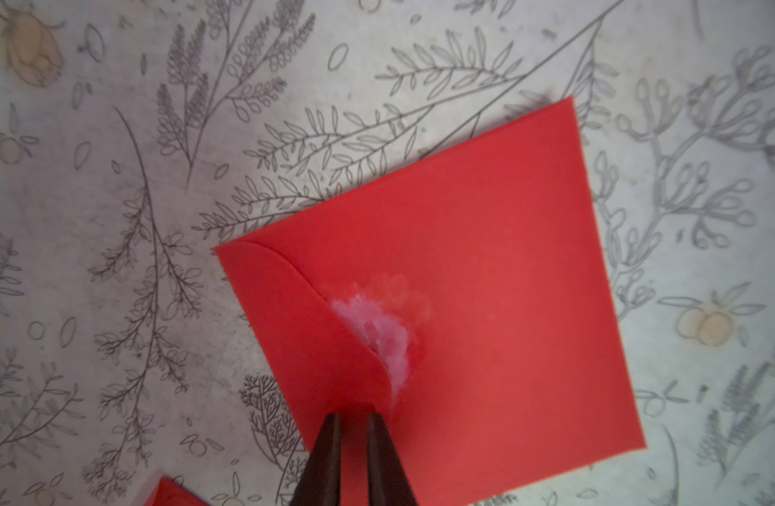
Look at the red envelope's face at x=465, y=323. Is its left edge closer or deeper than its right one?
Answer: closer
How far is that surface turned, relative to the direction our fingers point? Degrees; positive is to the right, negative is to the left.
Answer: -1
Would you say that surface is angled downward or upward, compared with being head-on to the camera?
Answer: down
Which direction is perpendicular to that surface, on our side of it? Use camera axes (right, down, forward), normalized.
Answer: x=0.07, y=0.13, z=-0.99
